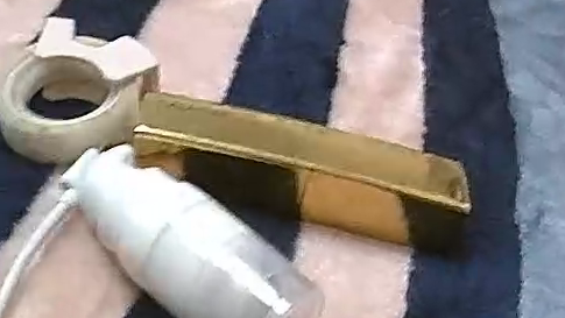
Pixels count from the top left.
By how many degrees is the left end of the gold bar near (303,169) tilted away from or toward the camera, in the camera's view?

6° toward

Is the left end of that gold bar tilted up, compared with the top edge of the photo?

yes

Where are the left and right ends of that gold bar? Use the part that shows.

(134,125) and (467,223)

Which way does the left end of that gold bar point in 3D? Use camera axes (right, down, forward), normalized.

[-0.97, -0.24, -0.06]

